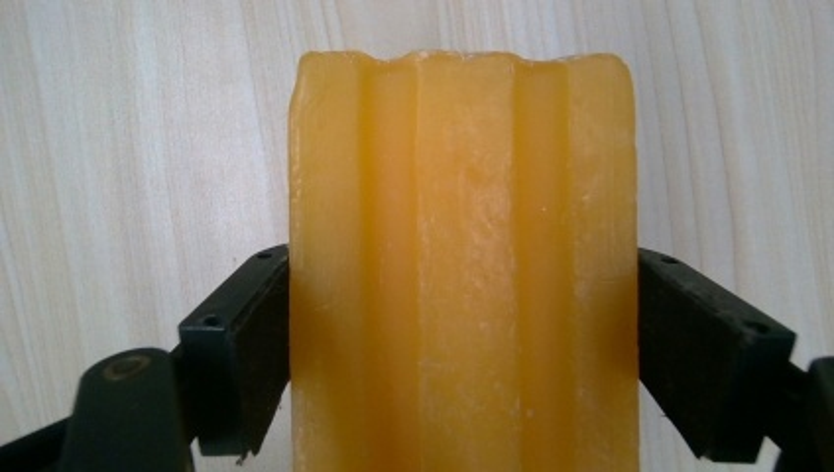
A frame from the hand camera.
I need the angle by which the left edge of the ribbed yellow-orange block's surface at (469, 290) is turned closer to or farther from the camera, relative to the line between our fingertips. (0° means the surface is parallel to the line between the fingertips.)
1° farther
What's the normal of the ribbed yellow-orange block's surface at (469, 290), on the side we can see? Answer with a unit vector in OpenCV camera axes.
[0.00, -0.01, -1.00]
